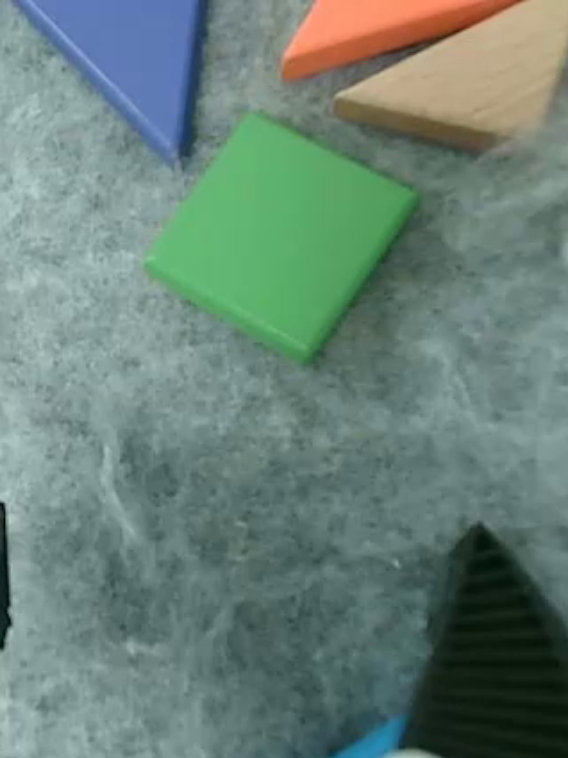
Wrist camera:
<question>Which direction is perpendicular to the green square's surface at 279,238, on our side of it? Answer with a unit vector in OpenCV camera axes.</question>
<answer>[0.01, -0.24, -0.97]</answer>
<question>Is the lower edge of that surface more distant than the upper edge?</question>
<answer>no</answer>
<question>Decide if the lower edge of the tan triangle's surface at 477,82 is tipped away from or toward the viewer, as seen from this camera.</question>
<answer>toward</answer>
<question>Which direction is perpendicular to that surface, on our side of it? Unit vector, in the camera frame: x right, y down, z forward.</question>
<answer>[0.00, -0.21, -0.98]</answer>
